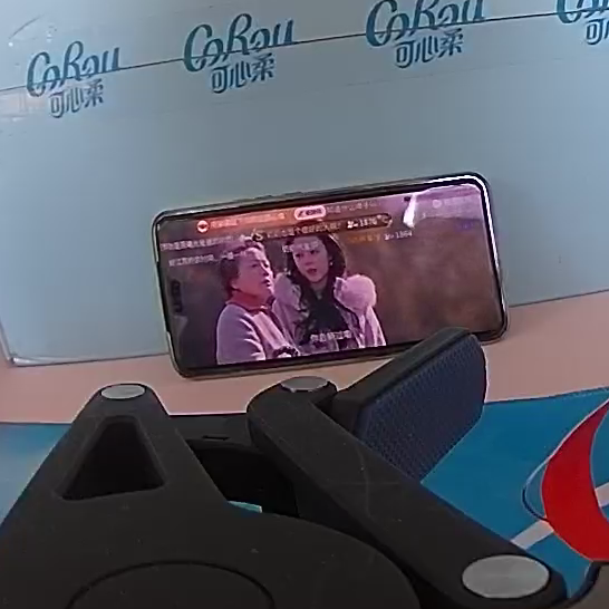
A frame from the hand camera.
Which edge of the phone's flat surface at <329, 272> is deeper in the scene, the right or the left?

left

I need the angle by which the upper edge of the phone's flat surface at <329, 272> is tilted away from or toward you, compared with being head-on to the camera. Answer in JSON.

{"direction": "toward", "degrees": 4}

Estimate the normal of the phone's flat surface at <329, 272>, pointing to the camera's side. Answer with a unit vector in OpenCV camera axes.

(-0.19, 0.11, -0.97)

